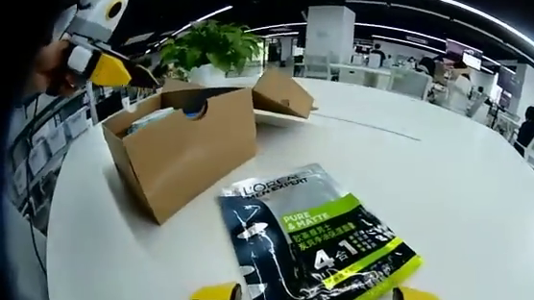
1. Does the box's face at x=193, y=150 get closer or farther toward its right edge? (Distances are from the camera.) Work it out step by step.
Normal (right, down, forward): [0.77, 0.22, -0.60]
Result: Farther.
